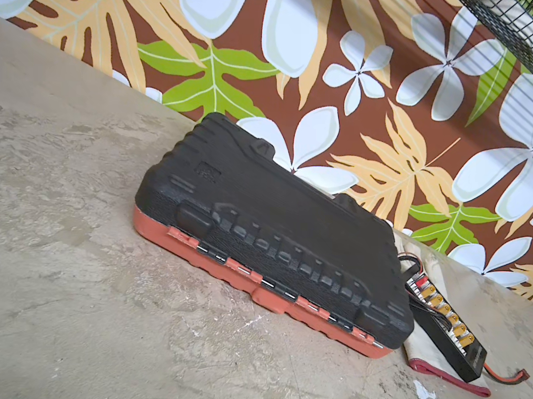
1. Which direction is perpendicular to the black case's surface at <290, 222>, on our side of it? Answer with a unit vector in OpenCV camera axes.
x=0.46, y=-0.76, z=-0.46
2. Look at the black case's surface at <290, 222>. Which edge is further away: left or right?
The right edge.
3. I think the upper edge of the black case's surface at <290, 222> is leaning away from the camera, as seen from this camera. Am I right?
Yes.
